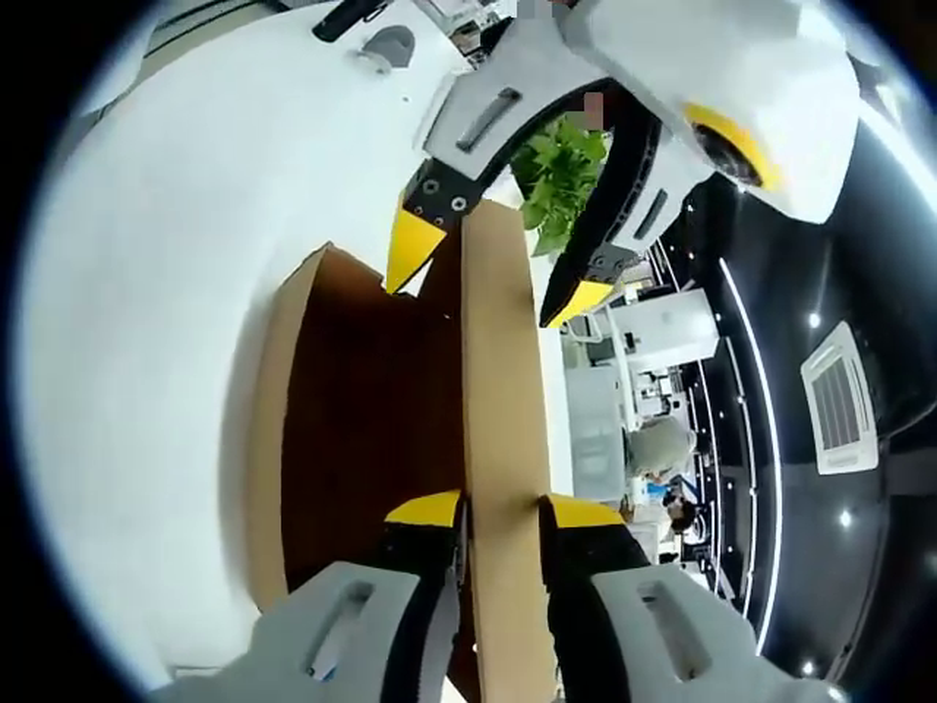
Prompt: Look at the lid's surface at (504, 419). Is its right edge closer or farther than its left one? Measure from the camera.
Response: farther

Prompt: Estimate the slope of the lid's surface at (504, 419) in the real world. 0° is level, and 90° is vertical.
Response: 37°

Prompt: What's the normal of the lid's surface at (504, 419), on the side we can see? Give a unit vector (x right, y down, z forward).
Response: [0.30, -0.36, -0.88]

